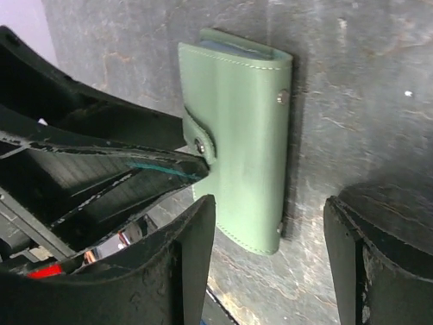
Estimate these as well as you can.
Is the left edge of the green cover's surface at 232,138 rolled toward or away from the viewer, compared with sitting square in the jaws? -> away
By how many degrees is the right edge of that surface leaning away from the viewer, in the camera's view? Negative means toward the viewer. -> -57
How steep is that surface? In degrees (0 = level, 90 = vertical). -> 1 degree
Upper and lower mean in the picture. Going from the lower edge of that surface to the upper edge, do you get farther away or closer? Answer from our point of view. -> closer
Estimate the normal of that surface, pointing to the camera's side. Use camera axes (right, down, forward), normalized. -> x=-0.83, y=0.28, z=-0.48
